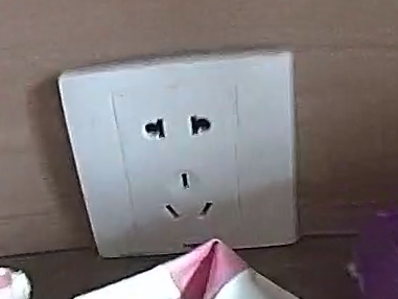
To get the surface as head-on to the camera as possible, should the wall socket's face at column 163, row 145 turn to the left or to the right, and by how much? Turn it 8 degrees to the right
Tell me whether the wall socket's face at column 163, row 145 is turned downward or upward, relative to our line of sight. Downward
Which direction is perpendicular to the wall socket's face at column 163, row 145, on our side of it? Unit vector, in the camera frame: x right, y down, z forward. (-0.08, 0.44, -0.90)
